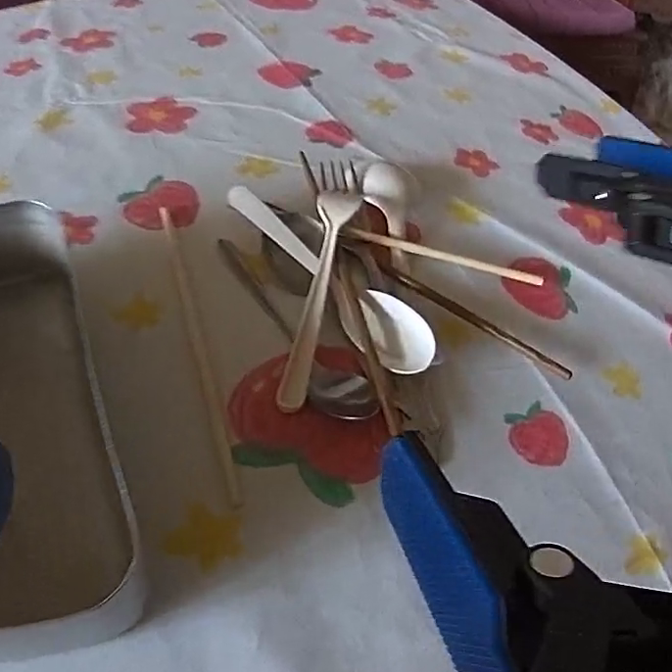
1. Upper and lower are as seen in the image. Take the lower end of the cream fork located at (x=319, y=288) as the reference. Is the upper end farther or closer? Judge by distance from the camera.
farther
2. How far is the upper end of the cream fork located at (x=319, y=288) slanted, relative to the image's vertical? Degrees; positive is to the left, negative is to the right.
-13
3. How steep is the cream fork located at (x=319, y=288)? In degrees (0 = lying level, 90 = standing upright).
17°
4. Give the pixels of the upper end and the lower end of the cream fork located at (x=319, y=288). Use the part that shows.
(x=347, y=162) and (x=287, y=412)
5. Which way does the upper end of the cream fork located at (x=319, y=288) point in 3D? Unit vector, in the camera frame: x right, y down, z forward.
[0.21, -0.91, 0.37]
